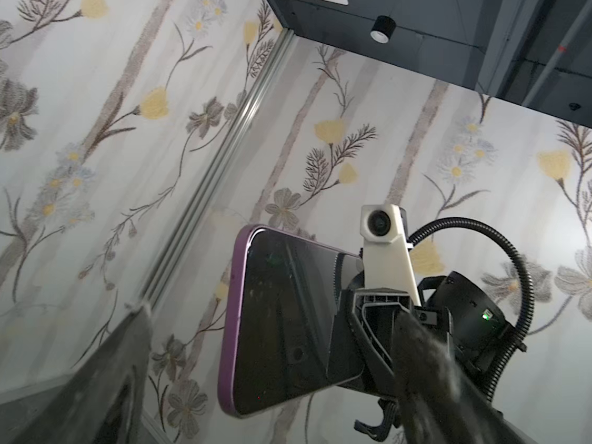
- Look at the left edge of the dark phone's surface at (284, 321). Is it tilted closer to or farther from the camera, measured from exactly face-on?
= Closer to the camera.
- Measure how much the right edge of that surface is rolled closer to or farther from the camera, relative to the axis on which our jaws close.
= Farther from the camera by 55°.
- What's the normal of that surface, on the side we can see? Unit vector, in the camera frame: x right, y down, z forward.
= x=0.87, y=-0.06, z=-0.50
